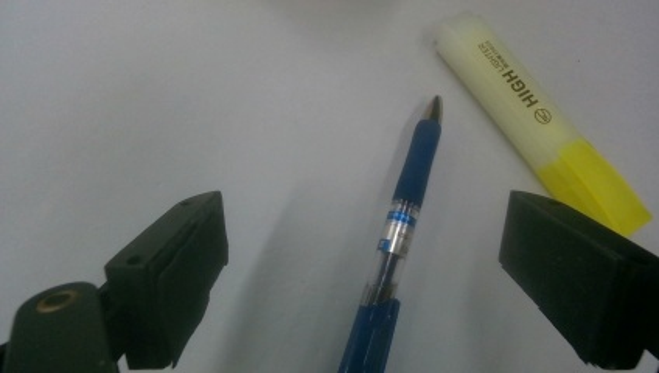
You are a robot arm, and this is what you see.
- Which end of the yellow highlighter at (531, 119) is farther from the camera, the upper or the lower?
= upper
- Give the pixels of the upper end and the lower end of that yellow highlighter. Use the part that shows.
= (446, 19) and (629, 233)
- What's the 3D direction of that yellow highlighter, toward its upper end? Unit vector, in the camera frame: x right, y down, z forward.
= (-0.44, -0.83, 0.35)
